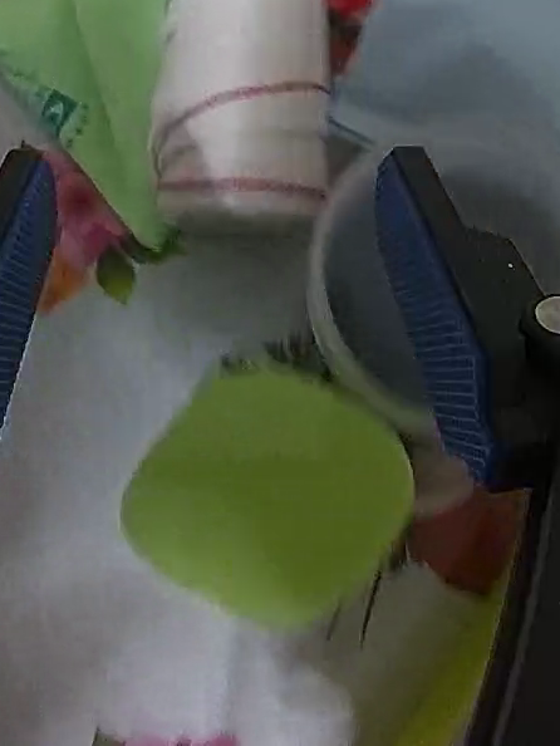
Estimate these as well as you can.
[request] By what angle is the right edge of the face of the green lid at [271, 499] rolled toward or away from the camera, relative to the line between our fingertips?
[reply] Toward by 3 deg.
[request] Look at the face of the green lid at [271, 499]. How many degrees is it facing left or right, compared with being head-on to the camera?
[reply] Right by 1 deg.
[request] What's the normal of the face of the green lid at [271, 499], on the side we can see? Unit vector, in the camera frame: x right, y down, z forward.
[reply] [0.03, -0.14, -0.99]
